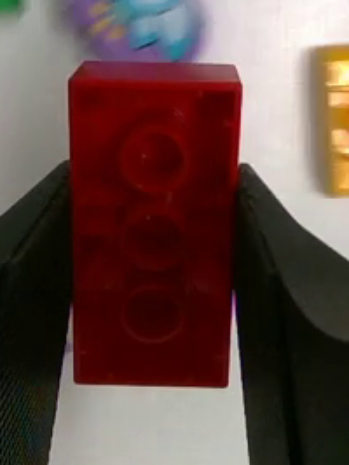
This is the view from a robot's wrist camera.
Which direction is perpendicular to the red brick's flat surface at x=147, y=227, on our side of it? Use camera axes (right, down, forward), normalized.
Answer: (-0.01, 0.35, -0.94)
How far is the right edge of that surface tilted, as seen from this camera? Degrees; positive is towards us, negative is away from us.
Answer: 3
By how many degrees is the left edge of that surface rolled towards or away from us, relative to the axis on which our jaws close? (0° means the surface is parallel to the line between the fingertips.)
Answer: 0°
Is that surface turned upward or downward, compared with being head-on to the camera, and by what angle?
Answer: 20° down
